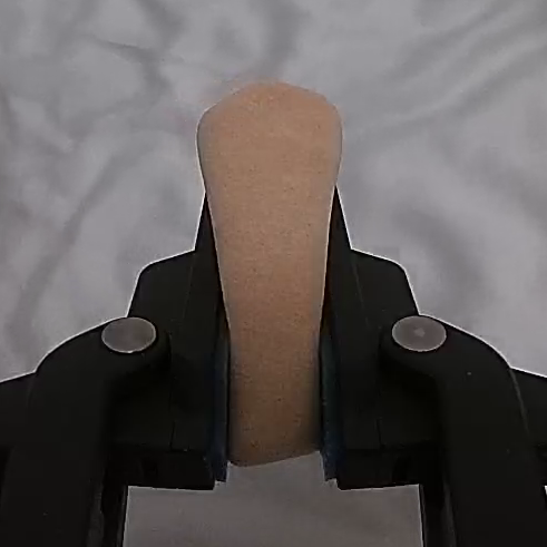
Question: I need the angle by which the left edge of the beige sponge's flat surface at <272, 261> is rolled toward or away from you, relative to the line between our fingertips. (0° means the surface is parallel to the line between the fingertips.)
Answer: 4° away.

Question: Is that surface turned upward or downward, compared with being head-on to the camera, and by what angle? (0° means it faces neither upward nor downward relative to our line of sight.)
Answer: 12° up.

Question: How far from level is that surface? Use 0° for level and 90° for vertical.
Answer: 17°.

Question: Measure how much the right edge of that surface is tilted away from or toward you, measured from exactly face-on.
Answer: 2° toward.

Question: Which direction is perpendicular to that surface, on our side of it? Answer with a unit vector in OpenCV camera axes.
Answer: x=-0.04, y=-0.18, z=-0.98

